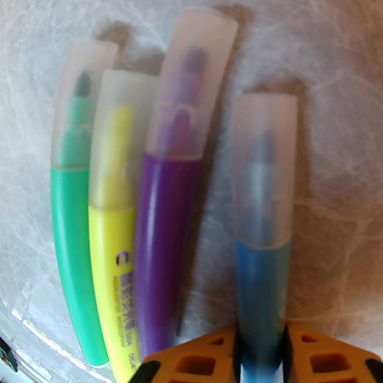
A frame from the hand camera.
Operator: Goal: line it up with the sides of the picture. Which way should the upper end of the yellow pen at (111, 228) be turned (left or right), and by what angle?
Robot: 0°
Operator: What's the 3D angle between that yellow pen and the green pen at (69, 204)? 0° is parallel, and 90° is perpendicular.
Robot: 1°
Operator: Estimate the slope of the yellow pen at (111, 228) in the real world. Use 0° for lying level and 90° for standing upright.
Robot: 2°
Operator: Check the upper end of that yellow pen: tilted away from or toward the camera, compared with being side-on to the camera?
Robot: toward
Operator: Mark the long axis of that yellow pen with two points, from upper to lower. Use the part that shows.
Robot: (129, 72) and (130, 382)
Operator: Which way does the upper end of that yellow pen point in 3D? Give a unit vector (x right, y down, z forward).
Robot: x=0.15, y=-0.94, z=-0.29
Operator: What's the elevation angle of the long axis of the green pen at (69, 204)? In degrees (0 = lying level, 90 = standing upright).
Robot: 3°
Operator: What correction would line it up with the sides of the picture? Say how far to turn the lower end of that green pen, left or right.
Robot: turn it 1° left
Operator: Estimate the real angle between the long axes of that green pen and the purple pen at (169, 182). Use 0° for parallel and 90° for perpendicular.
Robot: 2°
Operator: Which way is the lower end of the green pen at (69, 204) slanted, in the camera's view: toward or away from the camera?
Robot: away
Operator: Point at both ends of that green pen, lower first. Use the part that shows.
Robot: (98, 366) and (91, 40)
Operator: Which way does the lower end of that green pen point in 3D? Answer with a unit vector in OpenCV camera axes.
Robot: x=-0.15, y=0.95, z=0.28
